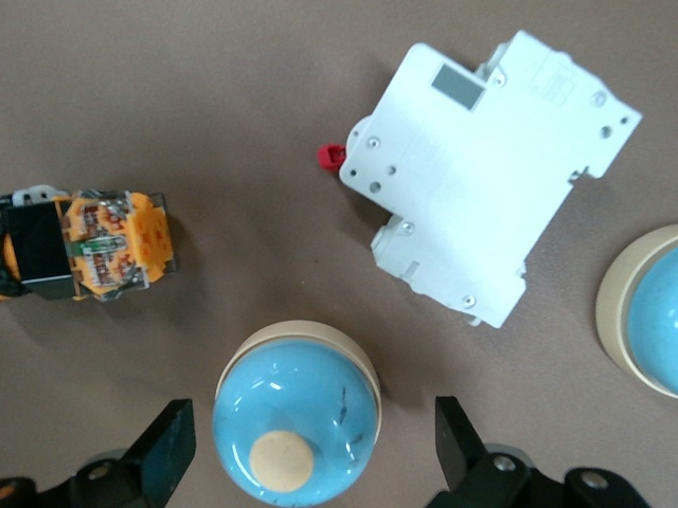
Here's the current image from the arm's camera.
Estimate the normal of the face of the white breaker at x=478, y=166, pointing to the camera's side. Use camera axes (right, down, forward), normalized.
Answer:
(-0.04, 0.14, -0.99)
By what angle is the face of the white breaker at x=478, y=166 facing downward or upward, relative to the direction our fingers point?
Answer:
1° down
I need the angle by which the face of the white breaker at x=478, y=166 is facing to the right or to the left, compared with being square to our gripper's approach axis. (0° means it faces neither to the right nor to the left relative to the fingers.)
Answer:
3° left
